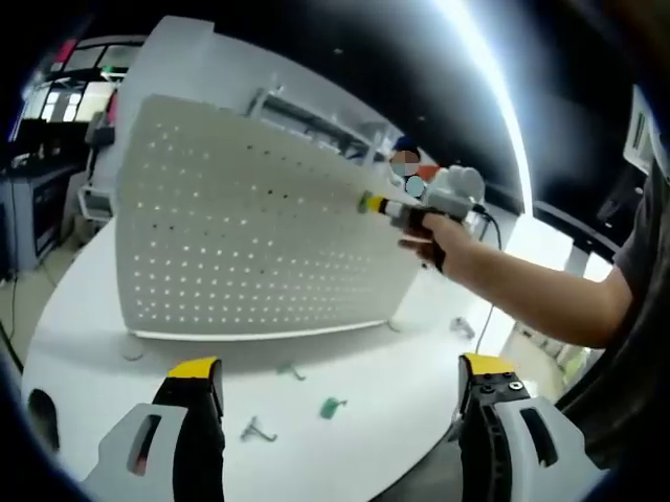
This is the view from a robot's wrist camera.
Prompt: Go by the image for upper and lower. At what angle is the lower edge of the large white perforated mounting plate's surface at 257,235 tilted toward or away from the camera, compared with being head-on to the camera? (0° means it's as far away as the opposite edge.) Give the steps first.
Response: Normal (right, down, forward): [0.54, 0.42, -0.72]
Result: away by 22 degrees

